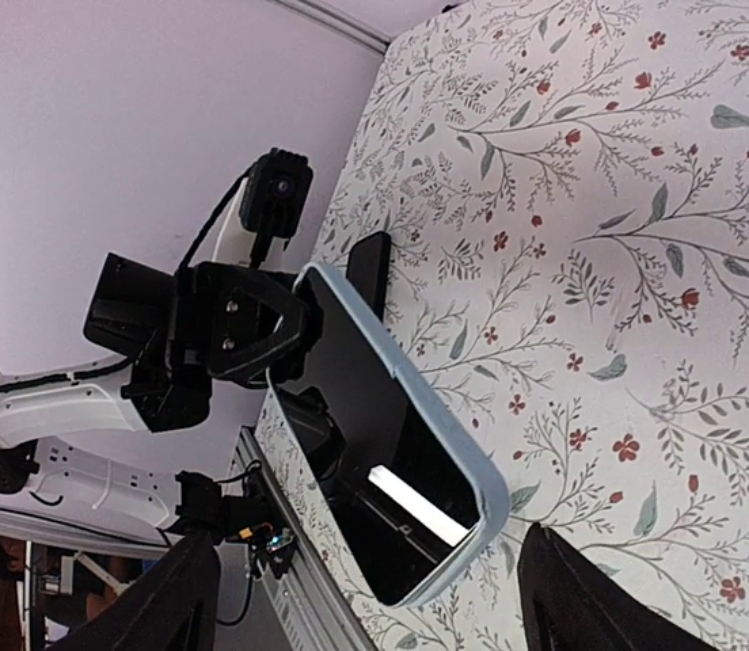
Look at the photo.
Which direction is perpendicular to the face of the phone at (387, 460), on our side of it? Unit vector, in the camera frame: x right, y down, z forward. [-0.80, -0.09, -0.59]
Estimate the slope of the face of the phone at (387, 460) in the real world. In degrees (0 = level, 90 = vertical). 9 degrees.
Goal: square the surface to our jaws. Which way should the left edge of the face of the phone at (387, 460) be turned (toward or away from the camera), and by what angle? Turn it 54 degrees toward the camera.
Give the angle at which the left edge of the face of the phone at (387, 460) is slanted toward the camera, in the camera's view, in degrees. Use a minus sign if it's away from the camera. -52
